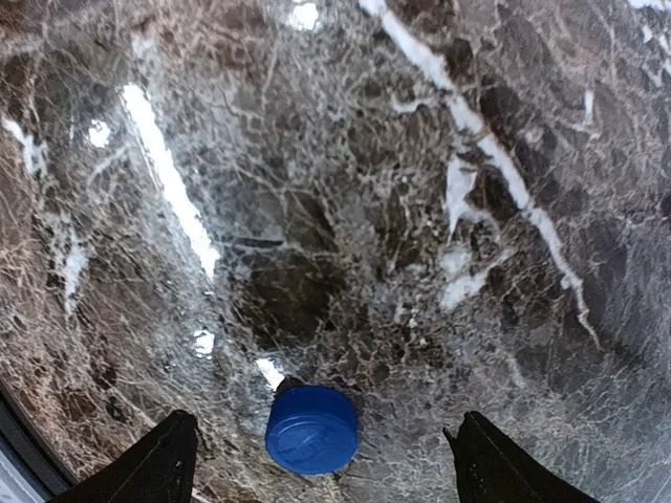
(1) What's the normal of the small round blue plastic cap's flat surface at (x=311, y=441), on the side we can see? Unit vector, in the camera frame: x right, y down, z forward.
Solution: (0.09, 0.18, -0.98)
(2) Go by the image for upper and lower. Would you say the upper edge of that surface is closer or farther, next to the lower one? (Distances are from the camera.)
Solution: closer
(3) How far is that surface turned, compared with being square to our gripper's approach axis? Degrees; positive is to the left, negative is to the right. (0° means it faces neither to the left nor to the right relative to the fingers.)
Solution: -4
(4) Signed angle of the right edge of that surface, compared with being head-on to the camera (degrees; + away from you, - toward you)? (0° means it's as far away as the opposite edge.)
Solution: 2
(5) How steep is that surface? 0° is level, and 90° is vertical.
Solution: 5 degrees
